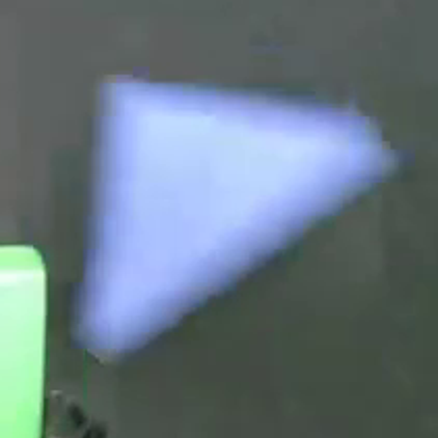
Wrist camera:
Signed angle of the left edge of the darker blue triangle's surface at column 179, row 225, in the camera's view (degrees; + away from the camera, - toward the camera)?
-13
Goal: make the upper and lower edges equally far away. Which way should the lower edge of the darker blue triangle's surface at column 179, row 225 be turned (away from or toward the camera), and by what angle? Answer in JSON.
{"turn": "away", "degrees": 2}
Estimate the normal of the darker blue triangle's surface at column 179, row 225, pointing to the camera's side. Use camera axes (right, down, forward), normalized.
x=0.26, y=-0.03, z=-0.97
